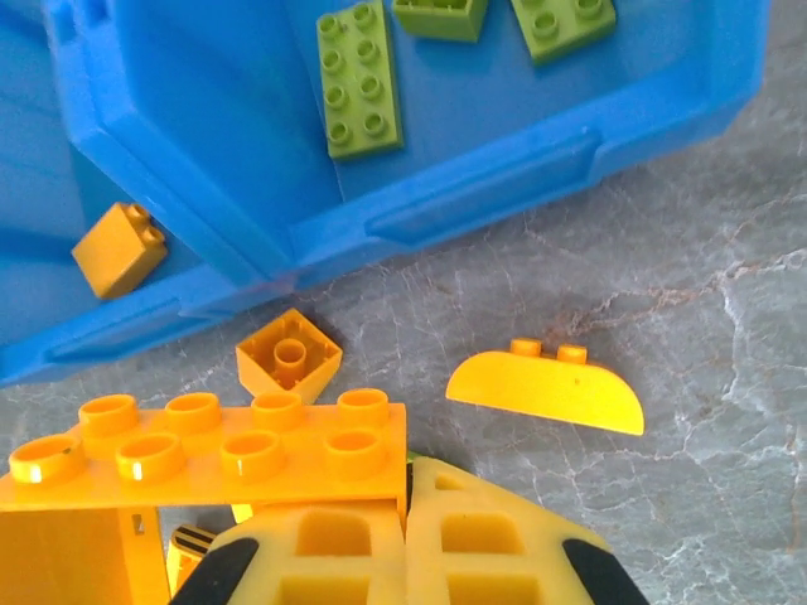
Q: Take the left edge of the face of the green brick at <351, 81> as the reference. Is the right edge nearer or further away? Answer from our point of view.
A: Nearer.
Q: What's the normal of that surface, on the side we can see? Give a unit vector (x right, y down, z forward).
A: (-0.32, -0.05, -0.95)
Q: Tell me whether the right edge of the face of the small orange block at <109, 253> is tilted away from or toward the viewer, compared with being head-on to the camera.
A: Toward.
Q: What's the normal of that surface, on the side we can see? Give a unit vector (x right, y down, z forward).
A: (-0.32, -0.05, -0.95)
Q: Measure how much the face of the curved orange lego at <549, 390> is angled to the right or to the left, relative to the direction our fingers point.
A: 22° left.
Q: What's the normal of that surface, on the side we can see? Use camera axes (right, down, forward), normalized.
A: (-0.34, -0.04, -0.94)
